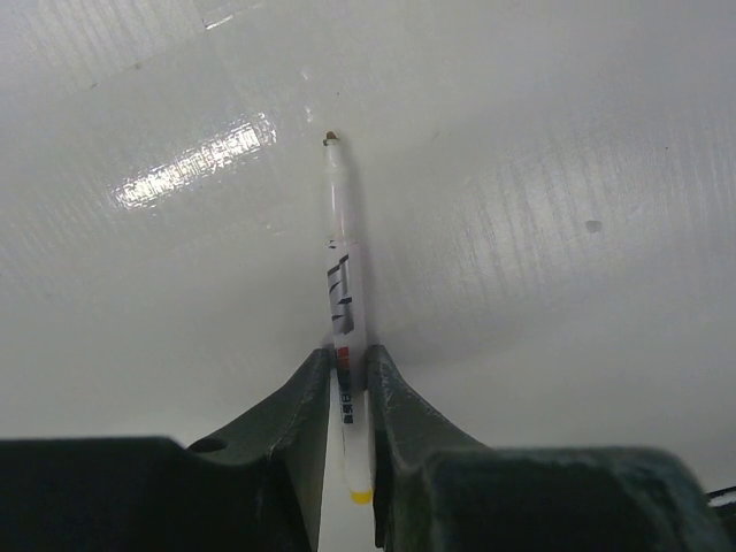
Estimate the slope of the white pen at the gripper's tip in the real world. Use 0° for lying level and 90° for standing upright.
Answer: 5 degrees
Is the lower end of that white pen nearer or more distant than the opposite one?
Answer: More distant
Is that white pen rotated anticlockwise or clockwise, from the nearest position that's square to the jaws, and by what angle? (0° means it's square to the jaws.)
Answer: Anticlockwise by 4 degrees
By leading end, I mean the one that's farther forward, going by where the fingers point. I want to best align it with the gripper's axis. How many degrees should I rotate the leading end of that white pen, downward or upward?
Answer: Turn it down by 62 degrees
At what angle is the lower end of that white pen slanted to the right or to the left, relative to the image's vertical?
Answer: Right by 5 degrees
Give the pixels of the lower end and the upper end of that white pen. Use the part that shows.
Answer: [362, 503] and [332, 132]
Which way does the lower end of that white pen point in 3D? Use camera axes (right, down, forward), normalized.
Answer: (0.06, 0.94, 0.33)
